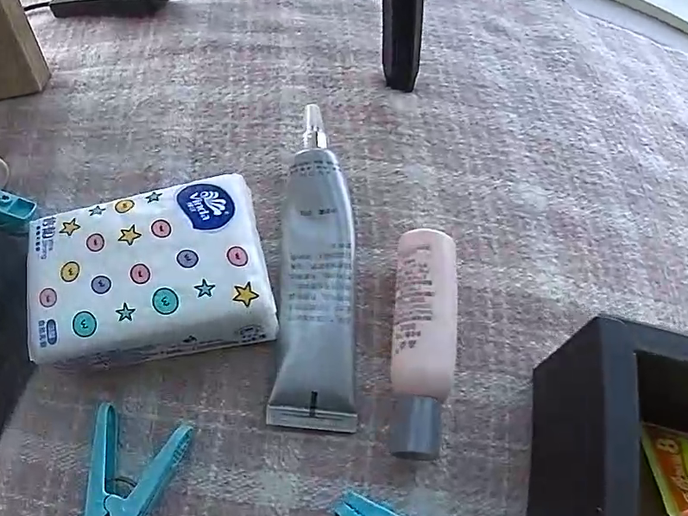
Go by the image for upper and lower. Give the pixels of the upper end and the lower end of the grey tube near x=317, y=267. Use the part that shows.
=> x=312, y=104 and x=309, y=432
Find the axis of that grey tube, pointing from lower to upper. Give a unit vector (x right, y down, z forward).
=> x=0.01, y=-0.92, z=0.40
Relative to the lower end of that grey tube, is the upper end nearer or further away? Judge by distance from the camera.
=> further away
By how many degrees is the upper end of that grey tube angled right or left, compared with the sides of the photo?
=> 1° right
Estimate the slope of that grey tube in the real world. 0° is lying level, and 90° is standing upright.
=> 6°
